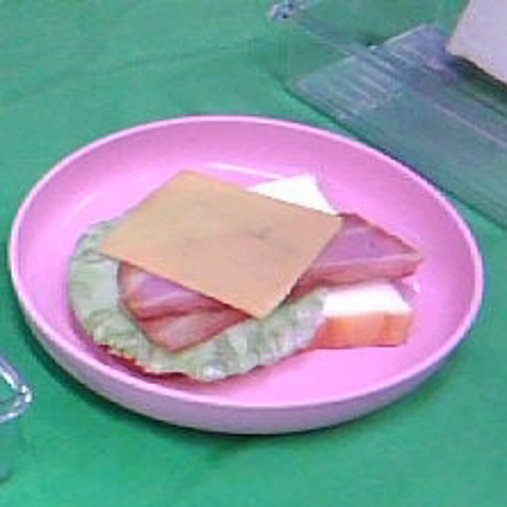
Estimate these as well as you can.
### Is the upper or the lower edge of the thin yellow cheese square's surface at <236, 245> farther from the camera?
upper

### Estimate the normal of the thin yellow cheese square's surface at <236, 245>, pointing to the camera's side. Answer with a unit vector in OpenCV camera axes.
x=0.13, y=-0.76, z=-0.64

